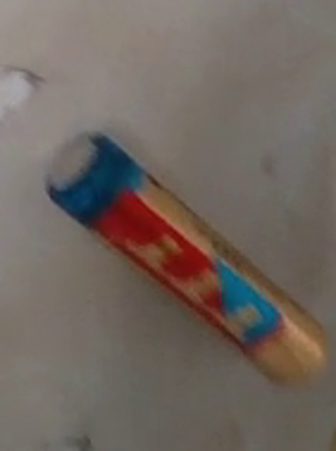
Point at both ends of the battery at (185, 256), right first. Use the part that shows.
(318, 371) and (62, 149)
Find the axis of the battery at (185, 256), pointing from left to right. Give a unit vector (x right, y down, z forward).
(0.67, 0.59, 0.45)
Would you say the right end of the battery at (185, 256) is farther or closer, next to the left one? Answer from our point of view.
farther
